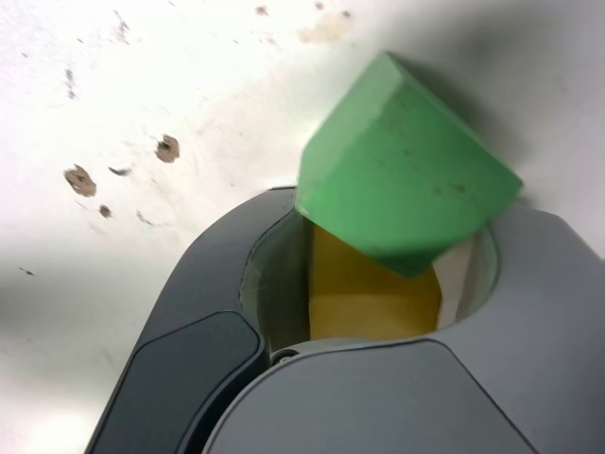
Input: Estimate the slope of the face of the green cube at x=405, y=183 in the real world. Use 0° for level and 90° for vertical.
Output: 8 deg
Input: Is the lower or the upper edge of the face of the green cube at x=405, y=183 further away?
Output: lower
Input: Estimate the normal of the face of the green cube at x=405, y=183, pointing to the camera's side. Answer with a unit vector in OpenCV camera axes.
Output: (-0.10, 0.44, -0.89)
